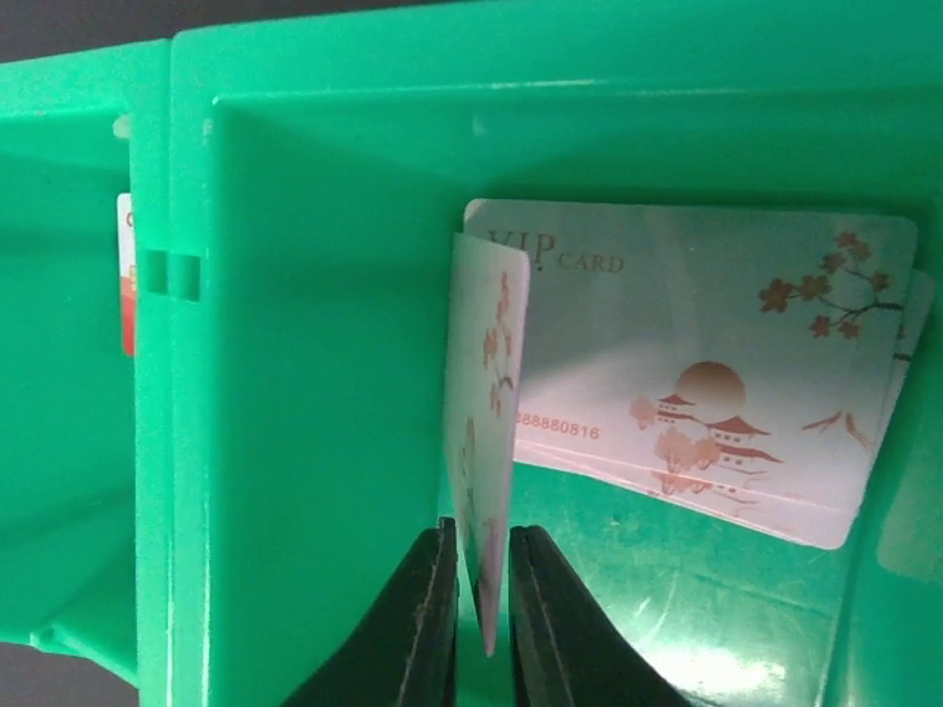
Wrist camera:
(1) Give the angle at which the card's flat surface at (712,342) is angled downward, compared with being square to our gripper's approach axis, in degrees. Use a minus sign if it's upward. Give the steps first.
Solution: Normal (right, down, forward): x=-0.41, y=0.19, z=-0.89
Fingers: x=0.01, y=-0.43, z=0.90
Result: -14
